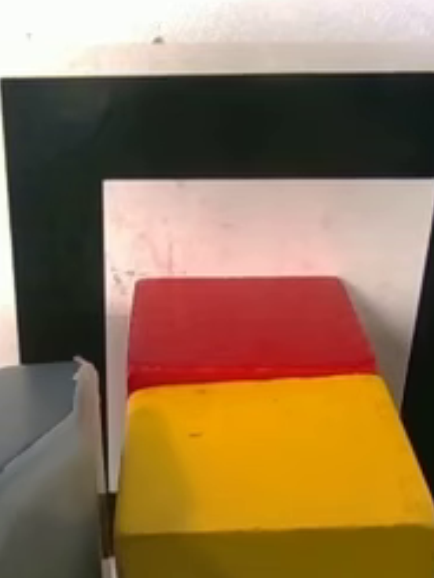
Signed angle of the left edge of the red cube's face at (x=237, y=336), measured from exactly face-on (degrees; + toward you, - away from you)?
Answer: 3
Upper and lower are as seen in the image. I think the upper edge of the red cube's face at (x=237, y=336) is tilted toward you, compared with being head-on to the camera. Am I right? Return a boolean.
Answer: False
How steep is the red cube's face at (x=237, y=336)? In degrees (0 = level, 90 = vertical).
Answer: 90°
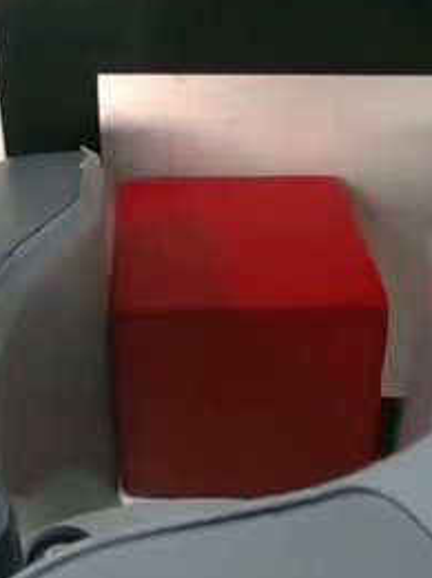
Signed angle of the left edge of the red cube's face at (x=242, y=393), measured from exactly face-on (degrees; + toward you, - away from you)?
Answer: 6
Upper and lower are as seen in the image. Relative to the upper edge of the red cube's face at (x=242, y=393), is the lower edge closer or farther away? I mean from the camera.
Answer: Farther away
